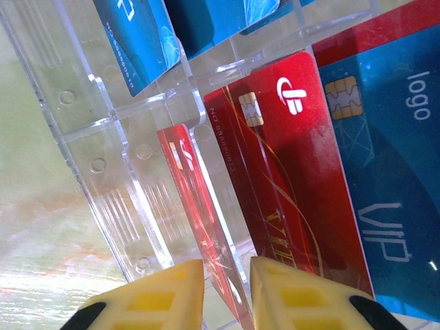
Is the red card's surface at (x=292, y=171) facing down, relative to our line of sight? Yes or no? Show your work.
Normal (right, down, forward): x=-0.74, y=0.38, z=-0.55
Result: Yes.
